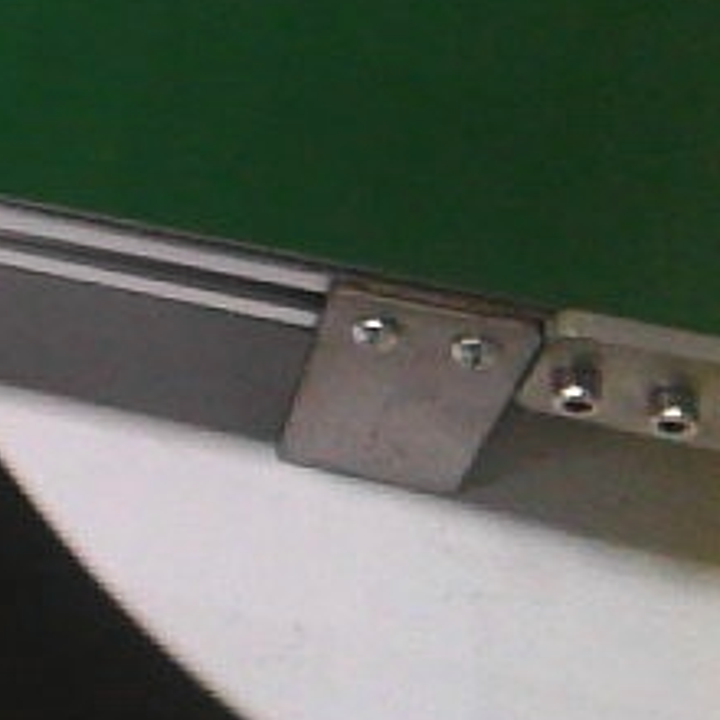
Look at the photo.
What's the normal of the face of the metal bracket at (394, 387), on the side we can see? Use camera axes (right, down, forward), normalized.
[-0.08, 0.87, -0.49]
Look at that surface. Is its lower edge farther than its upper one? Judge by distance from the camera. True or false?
True
